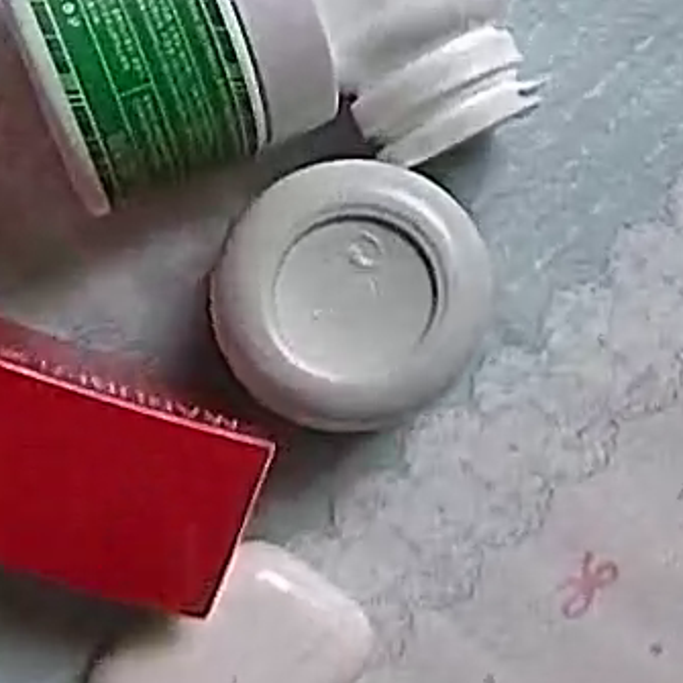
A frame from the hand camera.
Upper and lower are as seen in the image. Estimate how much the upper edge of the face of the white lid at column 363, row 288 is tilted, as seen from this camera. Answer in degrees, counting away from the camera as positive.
0
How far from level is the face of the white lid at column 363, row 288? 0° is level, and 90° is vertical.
3°
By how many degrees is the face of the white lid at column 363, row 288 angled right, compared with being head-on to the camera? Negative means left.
6
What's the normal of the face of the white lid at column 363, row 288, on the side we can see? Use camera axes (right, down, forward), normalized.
x=0.08, y=0.05, z=-1.00
